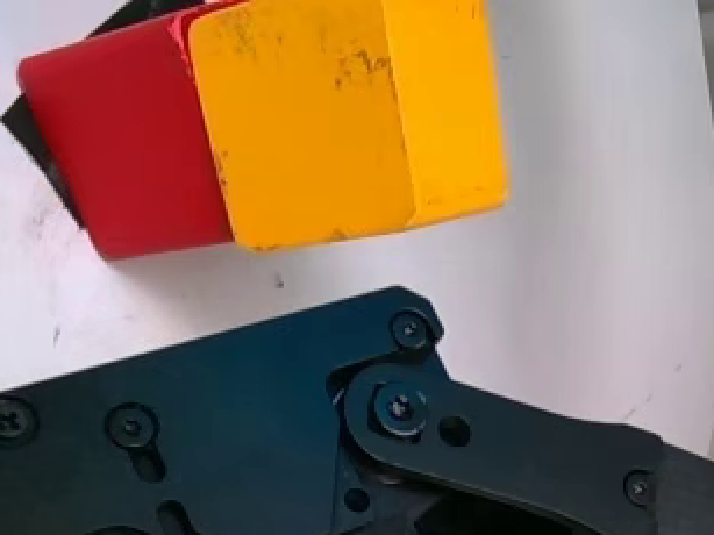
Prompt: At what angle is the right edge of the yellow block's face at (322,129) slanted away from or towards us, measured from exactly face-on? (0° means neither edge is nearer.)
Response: towards by 35°

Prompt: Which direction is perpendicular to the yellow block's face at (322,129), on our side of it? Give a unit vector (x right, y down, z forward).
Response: x=-0.54, y=0.26, z=-0.80

